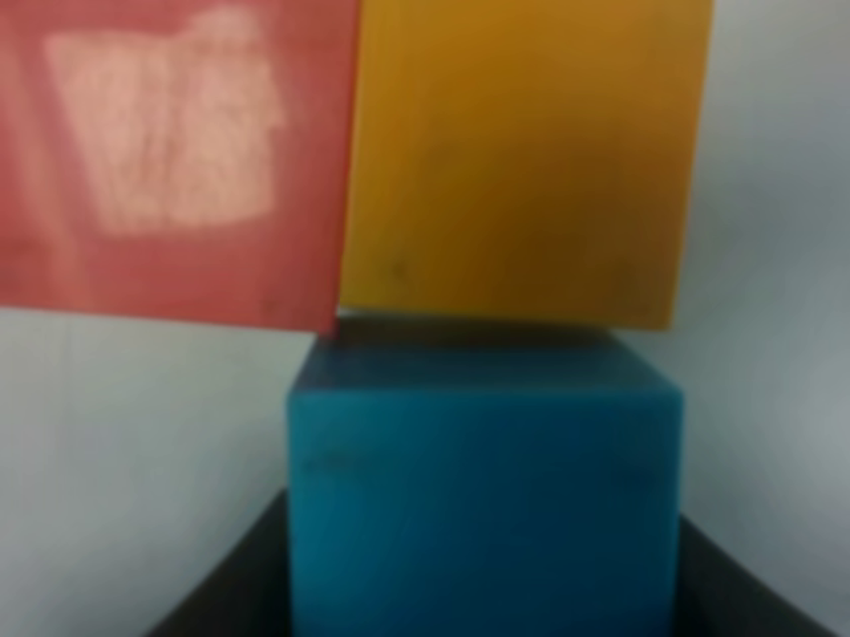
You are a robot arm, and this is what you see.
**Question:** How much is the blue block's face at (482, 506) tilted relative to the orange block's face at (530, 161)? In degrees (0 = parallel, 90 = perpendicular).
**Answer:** 5 deg

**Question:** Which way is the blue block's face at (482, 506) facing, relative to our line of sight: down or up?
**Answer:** down

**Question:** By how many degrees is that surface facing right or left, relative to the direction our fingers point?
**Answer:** 3 deg right

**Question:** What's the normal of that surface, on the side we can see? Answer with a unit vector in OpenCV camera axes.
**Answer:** (0.06, 0.18, -0.98)

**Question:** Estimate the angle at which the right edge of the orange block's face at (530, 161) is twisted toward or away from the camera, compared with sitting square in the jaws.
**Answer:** 6 deg away

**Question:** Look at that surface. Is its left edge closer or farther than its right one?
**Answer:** closer

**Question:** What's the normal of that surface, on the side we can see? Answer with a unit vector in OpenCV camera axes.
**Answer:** (0.11, 0.11, -0.99)

